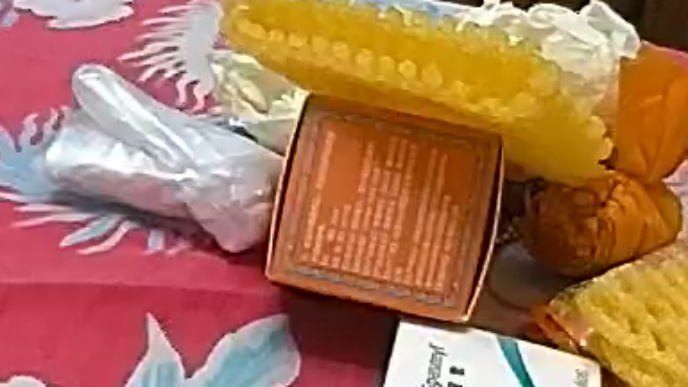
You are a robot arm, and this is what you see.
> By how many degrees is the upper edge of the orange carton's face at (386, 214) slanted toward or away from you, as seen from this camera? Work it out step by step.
Normal (right, down, forward): (0.01, -0.09, -1.00)
Result: away by 4 degrees
